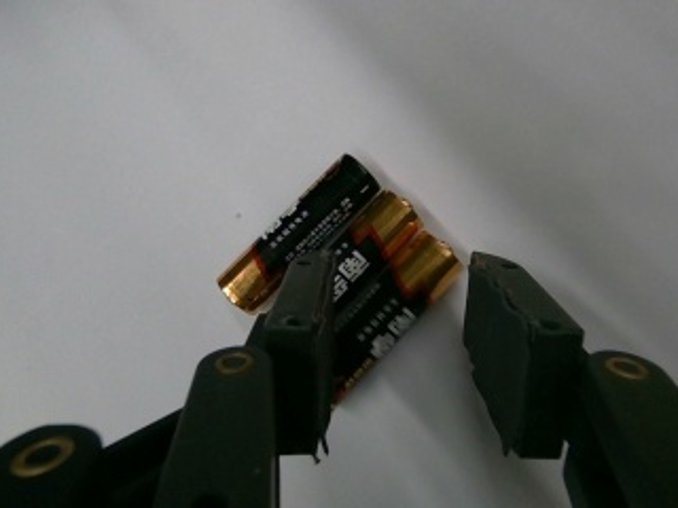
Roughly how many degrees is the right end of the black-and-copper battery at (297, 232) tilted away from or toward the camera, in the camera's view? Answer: 4 degrees toward
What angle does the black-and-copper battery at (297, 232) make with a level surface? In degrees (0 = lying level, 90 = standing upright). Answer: 0 degrees
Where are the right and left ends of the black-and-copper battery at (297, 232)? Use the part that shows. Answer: (365, 168) and (228, 298)
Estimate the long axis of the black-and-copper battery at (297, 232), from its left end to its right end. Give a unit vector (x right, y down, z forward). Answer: [0.73, -0.69, -0.03]
